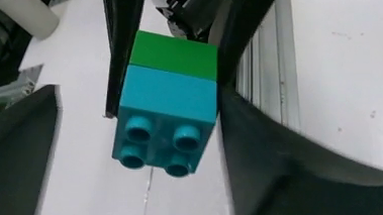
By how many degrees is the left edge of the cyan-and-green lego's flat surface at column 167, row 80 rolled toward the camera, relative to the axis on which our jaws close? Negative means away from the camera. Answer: 8
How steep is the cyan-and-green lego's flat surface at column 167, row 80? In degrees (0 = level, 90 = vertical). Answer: 41 degrees
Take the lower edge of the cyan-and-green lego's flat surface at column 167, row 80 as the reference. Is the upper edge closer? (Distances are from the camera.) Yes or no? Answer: no
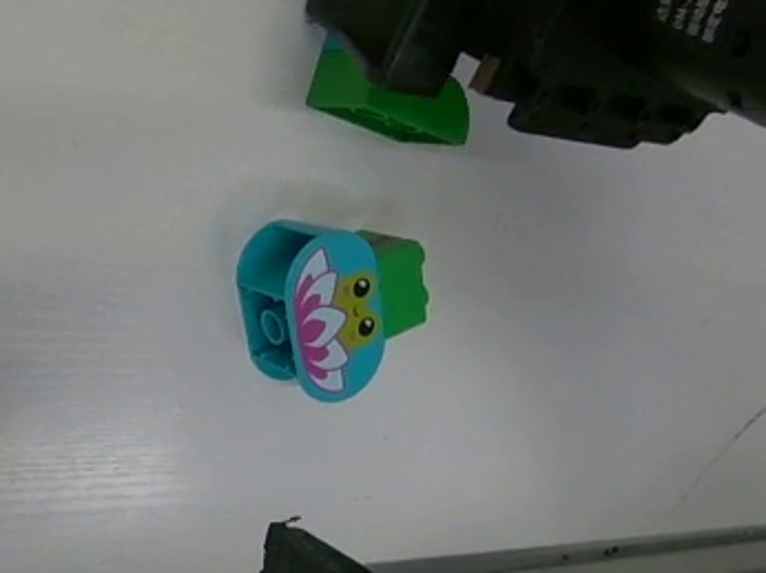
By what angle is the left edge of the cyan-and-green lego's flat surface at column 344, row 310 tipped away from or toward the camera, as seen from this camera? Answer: 40 degrees toward the camera
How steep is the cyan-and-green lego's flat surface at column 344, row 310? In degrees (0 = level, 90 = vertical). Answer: 1 degree
